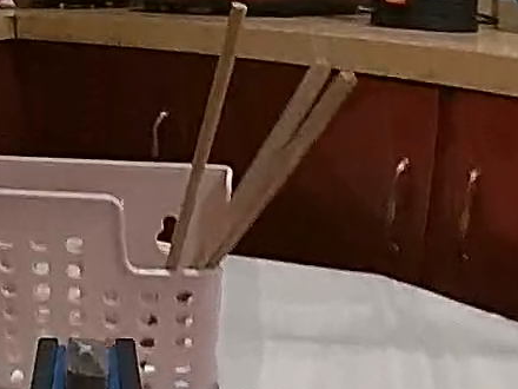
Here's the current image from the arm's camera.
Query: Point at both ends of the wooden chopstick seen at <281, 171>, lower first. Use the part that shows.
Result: <207, 267> and <352, 72>
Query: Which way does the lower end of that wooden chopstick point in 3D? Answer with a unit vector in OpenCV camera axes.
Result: (-0.50, 0.66, 0.57)
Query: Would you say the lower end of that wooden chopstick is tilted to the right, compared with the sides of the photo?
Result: no
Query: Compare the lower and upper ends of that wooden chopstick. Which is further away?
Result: lower
